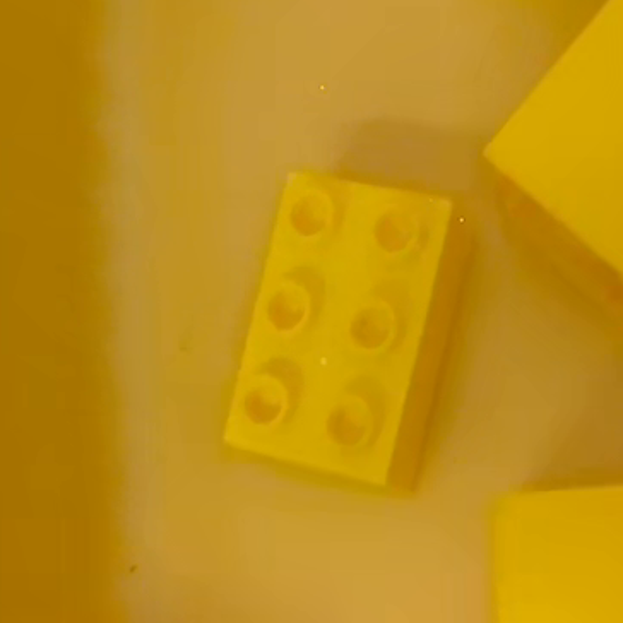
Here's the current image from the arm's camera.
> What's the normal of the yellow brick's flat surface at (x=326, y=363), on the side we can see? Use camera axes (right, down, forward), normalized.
x=-0.33, y=-0.24, z=-0.91
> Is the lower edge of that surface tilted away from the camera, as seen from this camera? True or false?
False
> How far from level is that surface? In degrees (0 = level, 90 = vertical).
1°
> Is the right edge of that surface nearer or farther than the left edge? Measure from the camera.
Nearer
